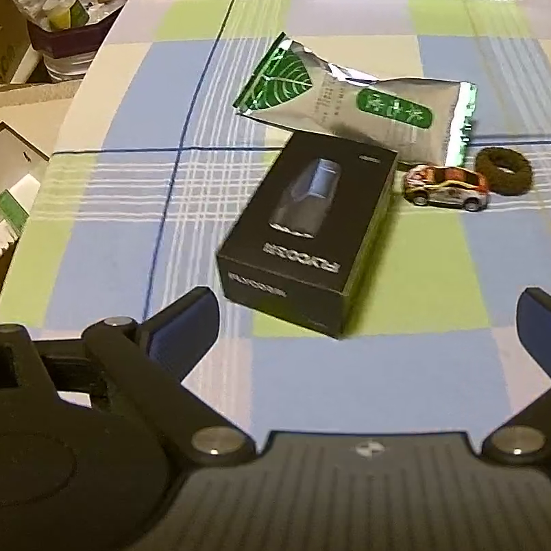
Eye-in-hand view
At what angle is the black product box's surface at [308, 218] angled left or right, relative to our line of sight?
Left by 1 deg

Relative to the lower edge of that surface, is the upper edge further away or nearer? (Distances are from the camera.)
Further away

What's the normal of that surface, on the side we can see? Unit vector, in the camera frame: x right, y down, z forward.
(-0.06, -0.57, -0.82)

